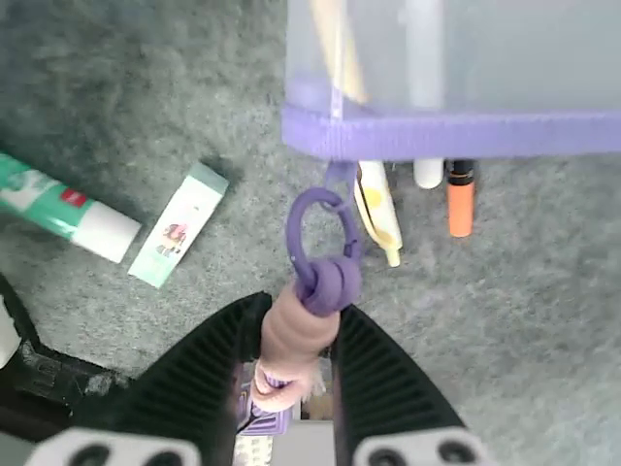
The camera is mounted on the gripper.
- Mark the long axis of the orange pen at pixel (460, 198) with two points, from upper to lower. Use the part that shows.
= (461, 159) and (460, 237)
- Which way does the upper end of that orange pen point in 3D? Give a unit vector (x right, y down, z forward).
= x=-0.17, y=-0.85, z=-0.51
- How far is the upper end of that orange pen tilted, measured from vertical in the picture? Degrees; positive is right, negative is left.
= 1
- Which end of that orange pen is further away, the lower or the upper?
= lower
